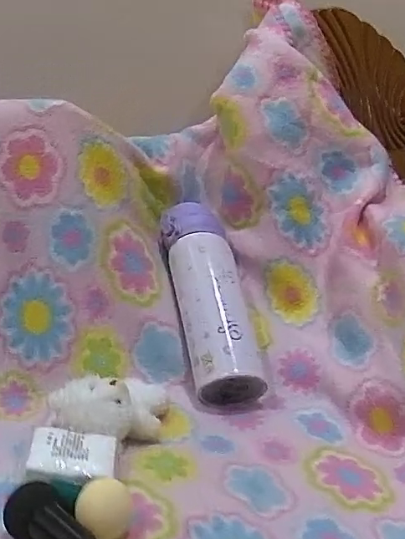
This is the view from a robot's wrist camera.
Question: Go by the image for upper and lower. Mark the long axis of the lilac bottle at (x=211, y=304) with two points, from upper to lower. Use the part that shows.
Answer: (x=181, y=202) and (x=234, y=408)

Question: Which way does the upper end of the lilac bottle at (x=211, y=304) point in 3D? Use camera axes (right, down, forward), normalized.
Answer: (-0.19, -0.80, 0.57)

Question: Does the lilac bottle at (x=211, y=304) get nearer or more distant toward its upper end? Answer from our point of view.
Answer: more distant

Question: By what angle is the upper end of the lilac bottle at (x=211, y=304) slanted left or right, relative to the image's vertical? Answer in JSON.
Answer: {"direction": "left", "degrees": 14}

